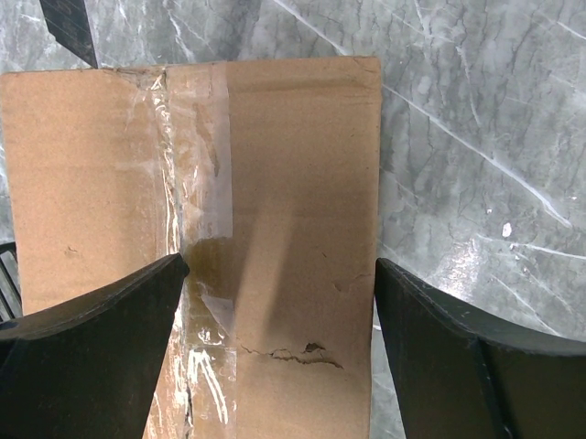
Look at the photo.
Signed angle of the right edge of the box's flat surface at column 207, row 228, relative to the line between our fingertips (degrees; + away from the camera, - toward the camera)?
-12
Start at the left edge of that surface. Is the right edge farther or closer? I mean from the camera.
closer
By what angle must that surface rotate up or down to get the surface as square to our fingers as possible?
turn it 42° down
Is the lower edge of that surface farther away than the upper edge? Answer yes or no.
yes
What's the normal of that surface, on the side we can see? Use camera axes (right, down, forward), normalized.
(-0.21, 0.14, -0.97)
